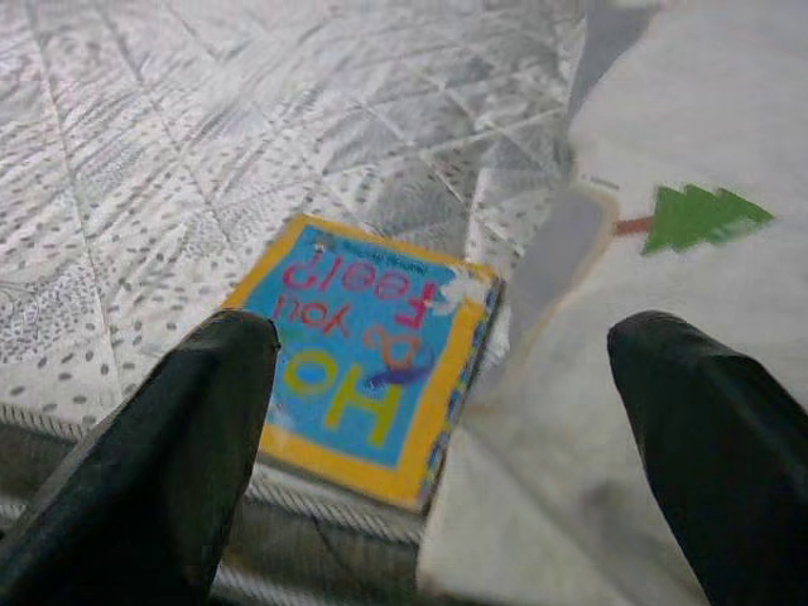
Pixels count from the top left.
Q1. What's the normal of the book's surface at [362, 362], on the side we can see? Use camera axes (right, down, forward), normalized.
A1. [0.04, -0.68, -0.73]

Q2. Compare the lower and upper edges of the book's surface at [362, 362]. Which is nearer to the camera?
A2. Lower

